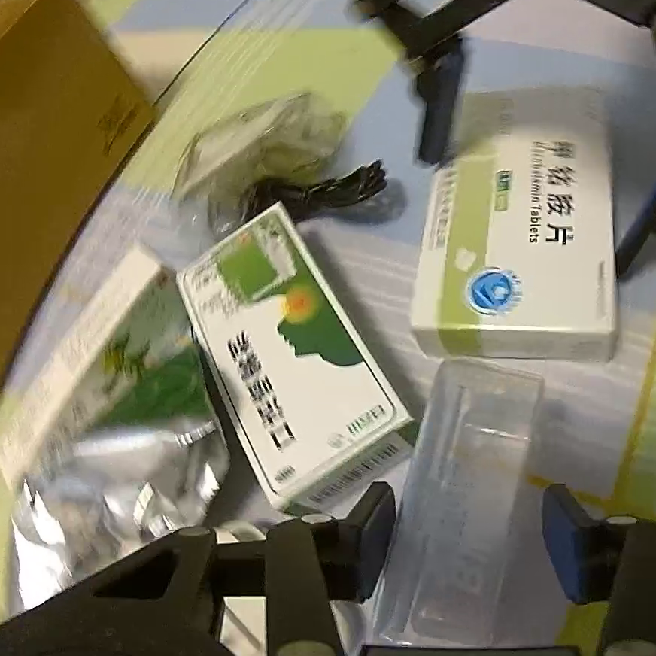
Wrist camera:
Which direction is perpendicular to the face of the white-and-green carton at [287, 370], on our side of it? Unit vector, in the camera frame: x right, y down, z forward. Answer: (-0.35, -0.42, -0.84)
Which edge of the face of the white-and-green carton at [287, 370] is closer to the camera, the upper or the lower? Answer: lower
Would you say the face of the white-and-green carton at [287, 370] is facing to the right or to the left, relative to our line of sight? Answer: left
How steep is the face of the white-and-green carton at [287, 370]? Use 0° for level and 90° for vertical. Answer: 1°
